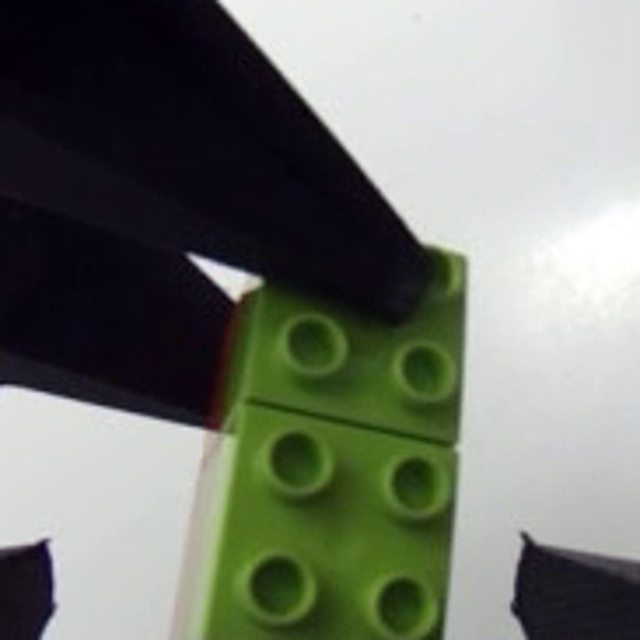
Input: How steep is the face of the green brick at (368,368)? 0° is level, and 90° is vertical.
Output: 50°
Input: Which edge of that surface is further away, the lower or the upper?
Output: The upper edge
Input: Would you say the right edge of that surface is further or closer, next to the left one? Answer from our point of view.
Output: Further
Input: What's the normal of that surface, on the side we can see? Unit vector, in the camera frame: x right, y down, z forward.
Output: (0.21, -0.37, -0.91)
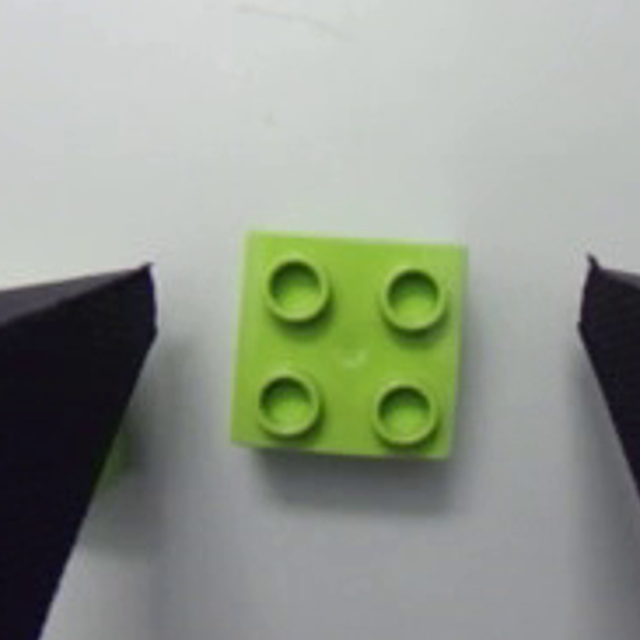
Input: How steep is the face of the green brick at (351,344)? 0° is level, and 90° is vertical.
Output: 1°
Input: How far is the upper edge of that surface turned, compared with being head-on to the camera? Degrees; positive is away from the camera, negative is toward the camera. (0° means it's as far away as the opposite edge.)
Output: -4
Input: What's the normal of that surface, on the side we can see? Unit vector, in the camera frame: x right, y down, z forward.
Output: (-0.04, 0.05, -1.00)
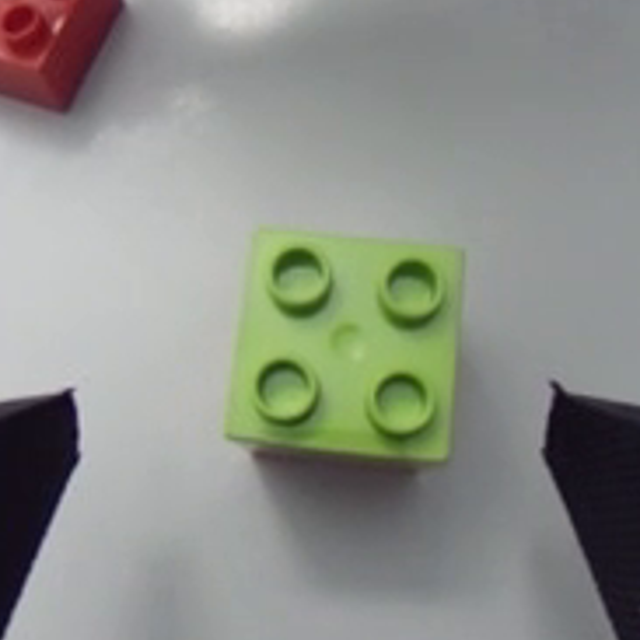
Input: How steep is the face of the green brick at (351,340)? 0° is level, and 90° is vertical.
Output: 0°
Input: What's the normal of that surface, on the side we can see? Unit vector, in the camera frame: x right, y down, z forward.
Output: (-0.01, -0.21, -0.98)
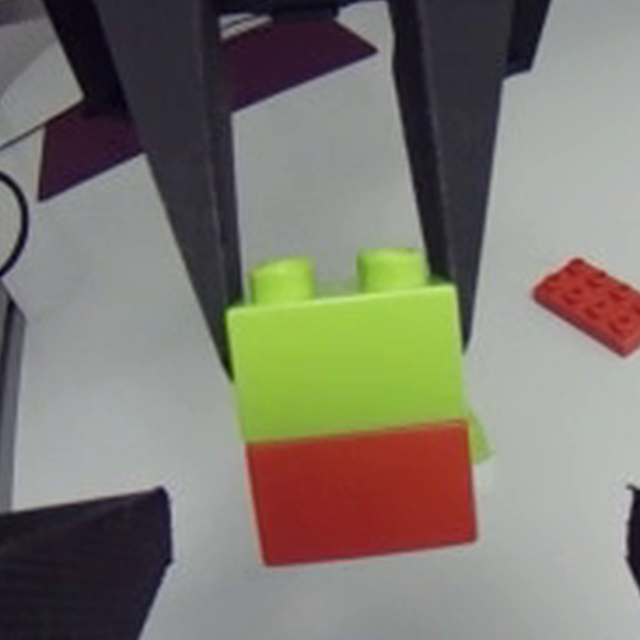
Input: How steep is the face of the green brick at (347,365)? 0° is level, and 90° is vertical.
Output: 54°
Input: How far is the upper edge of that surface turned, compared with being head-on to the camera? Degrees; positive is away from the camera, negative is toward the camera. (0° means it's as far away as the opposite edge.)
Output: -5
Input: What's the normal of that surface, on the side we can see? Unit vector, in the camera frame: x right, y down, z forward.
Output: (-0.05, 0.03, -1.00)
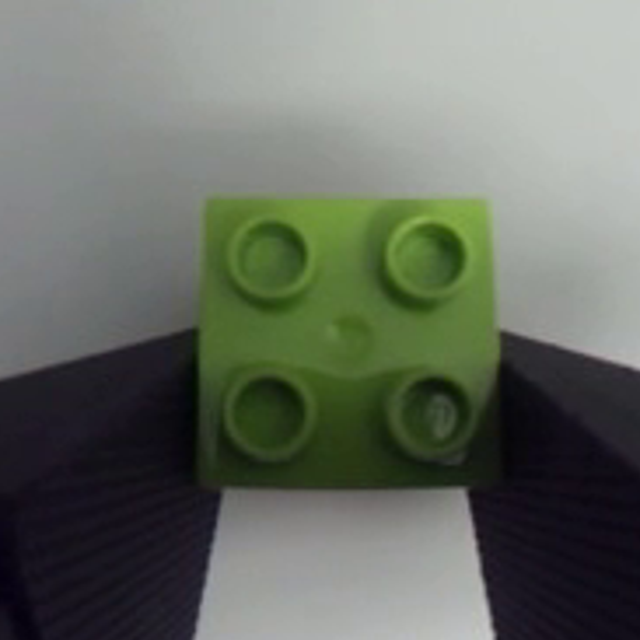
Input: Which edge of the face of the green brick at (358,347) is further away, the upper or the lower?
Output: The upper edge
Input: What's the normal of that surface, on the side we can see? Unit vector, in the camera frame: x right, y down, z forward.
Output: (0.02, -0.17, -0.98)
